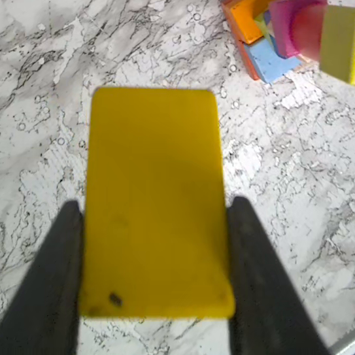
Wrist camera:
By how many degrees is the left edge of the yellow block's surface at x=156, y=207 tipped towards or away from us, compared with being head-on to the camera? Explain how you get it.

Normal (right, down, forward): (0.05, -0.24, -0.97)
Result: 0°

